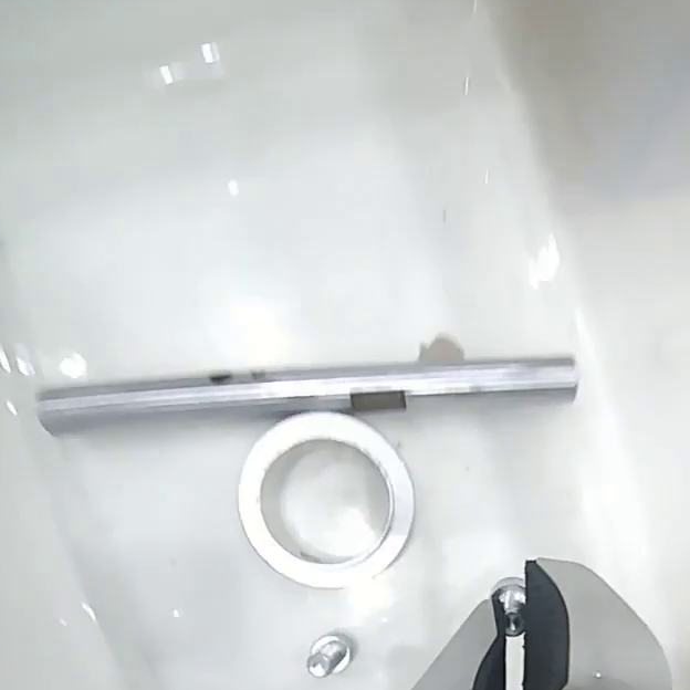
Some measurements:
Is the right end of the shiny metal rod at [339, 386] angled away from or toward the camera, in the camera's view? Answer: toward
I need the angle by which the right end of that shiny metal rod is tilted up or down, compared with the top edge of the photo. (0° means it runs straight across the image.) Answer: 4° up
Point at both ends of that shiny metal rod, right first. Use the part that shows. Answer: [577, 374] and [36, 411]
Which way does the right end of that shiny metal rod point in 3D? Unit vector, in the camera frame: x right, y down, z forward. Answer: (0.98, -0.10, -0.17)
